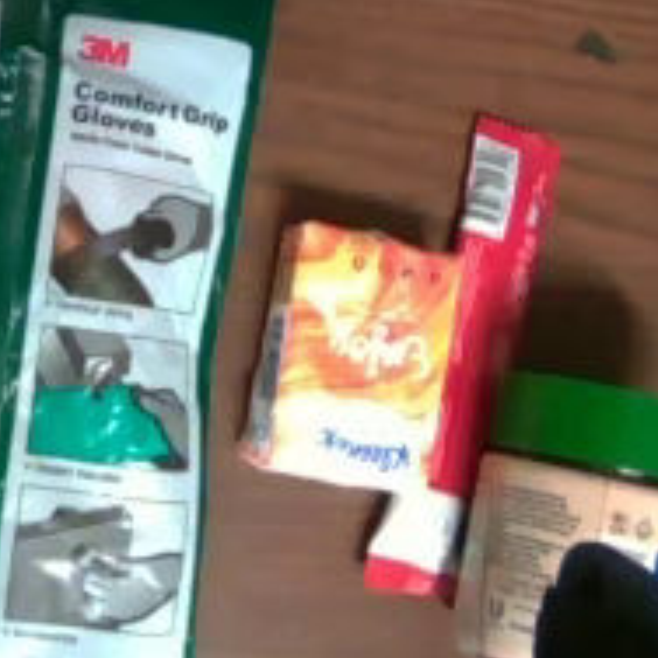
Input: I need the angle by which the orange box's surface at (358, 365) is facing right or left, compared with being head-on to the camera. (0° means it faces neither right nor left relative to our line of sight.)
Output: 19 degrees right
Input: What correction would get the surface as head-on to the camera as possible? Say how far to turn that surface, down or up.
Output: turn it 1 degree down
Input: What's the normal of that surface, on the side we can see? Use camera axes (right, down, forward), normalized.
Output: x=0.31, y=-0.04, z=-0.95
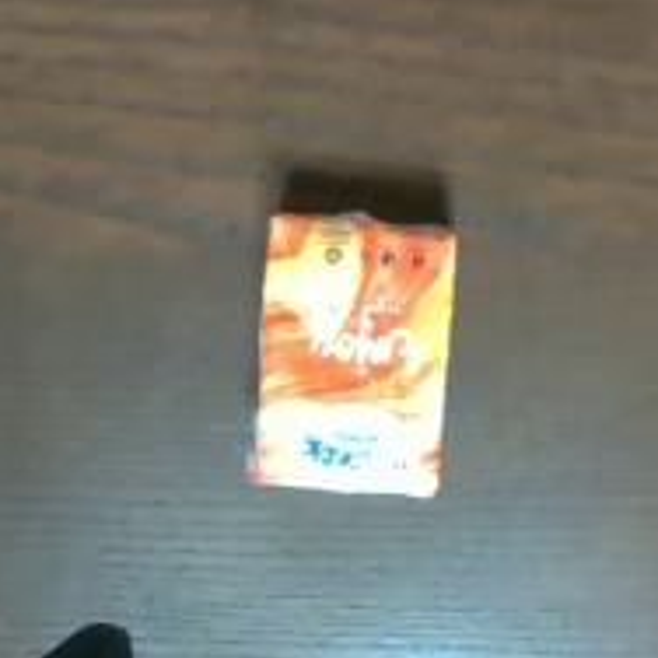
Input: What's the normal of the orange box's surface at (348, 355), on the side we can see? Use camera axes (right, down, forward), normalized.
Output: x=-0.03, y=0.09, z=-1.00
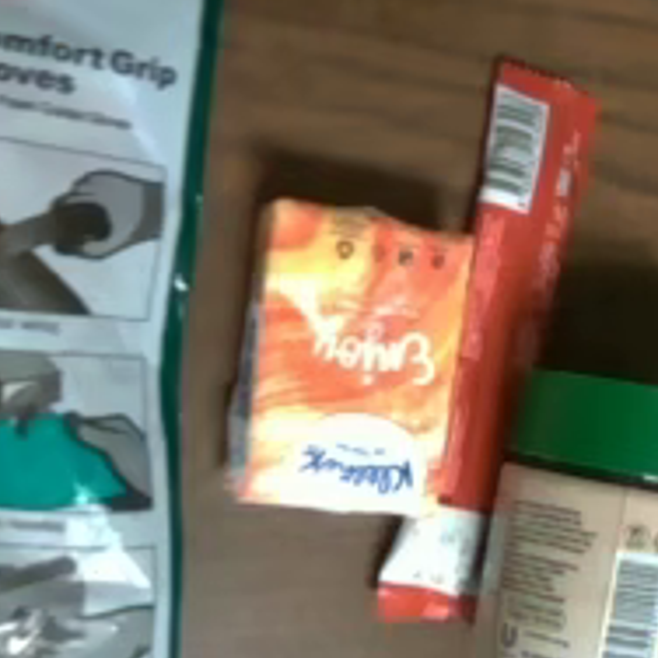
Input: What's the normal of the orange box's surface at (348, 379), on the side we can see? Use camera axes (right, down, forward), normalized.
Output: x=0.16, y=-0.04, z=-0.99
